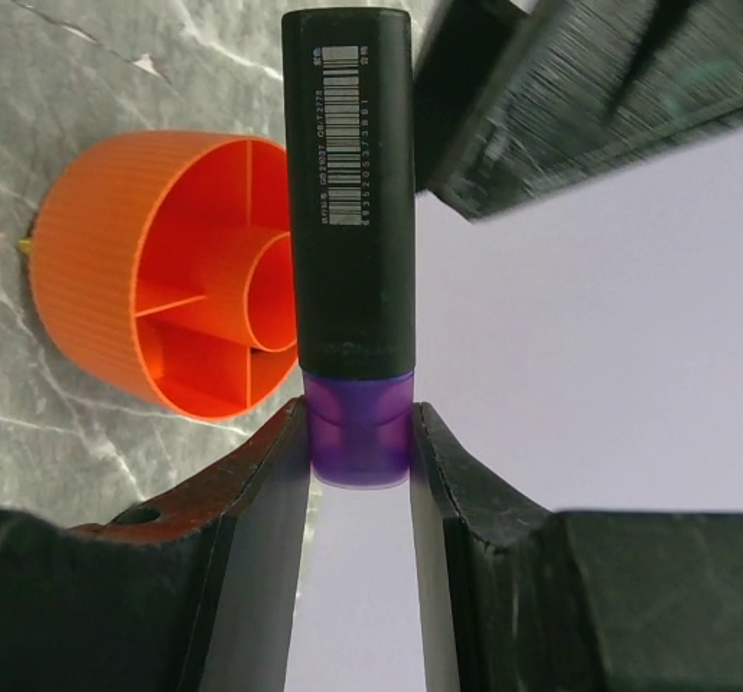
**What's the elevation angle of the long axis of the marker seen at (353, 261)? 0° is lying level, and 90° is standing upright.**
4°

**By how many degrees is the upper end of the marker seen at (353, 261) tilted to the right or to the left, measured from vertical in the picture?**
left by 2°

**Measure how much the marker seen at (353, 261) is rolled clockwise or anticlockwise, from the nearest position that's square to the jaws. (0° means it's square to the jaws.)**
anticlockwise by 1°

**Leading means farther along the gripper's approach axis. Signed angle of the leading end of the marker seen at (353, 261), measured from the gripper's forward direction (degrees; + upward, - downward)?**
59

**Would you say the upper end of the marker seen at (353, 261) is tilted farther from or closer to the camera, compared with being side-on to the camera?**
closer

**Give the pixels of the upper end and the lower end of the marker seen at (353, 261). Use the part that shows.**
(344, 9) and (361, 488)

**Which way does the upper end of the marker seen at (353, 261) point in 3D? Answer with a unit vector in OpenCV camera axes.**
x=-0.02, y=-0.94, z=-0.33

